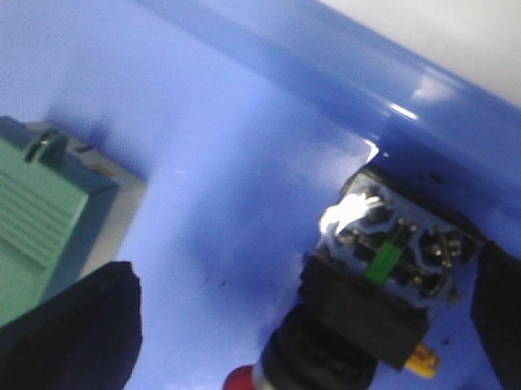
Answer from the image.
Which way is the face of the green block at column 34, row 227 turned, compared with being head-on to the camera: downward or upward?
downward
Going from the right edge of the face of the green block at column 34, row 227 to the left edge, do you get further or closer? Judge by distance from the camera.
further
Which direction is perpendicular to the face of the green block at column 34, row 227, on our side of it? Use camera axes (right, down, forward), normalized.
x=-0.29, y=0.10, z=-0.95
